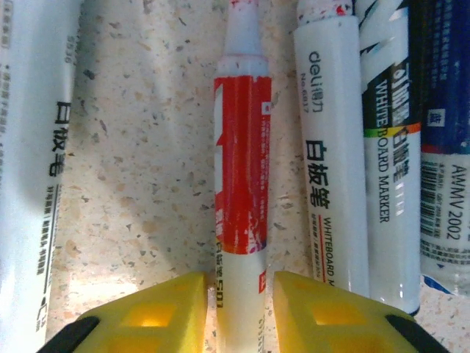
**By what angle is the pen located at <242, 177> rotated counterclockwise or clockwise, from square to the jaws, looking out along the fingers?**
0°

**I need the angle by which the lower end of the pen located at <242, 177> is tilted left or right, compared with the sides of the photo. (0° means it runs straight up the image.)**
0°

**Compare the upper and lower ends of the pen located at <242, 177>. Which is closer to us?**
Upper

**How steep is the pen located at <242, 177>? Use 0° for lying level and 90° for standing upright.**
1°

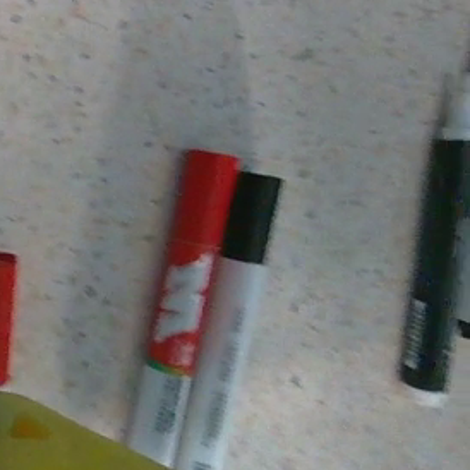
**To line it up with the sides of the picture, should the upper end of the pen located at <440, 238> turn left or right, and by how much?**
Turn it 7° left

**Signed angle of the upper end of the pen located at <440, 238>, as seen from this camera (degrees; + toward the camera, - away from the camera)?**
6

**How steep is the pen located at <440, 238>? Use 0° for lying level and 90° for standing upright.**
2°

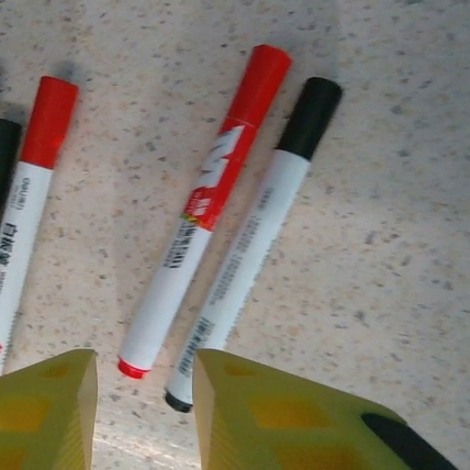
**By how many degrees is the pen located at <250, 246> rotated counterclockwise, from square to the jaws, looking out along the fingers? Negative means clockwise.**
-27

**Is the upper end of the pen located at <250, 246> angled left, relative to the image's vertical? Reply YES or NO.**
NO

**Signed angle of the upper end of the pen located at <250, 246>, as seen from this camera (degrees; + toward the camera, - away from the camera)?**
3

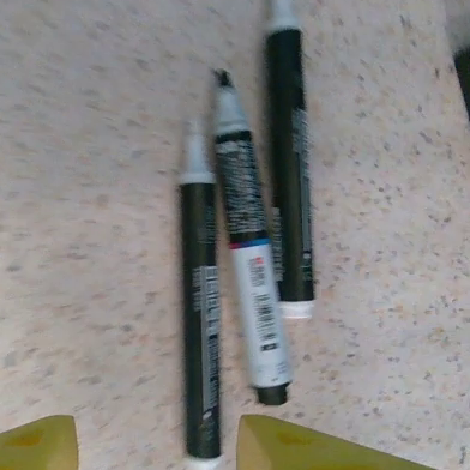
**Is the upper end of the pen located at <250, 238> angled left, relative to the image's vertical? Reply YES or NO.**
YES

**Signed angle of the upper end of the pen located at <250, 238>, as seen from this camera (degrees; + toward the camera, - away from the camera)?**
0

